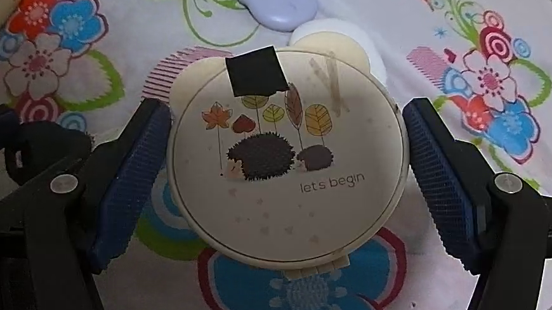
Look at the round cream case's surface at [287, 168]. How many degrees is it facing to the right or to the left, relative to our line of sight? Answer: 5° to the left
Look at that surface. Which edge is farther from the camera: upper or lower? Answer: The upper edge
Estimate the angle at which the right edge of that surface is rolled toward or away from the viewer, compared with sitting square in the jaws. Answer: 5° toward the viewer
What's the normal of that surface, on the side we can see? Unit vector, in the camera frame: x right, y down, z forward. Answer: (-0.10, -0.33, -0.94)
